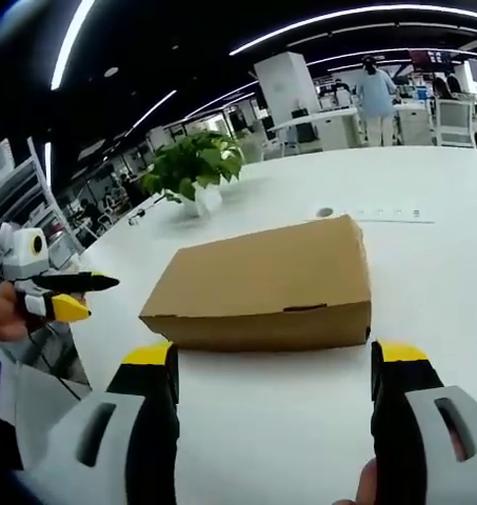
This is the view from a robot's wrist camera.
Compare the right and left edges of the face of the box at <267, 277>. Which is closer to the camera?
the right edge

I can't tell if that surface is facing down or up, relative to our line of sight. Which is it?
up

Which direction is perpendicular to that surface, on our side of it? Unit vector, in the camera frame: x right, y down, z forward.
x=-0.40, y=-0.76, z=-0.52

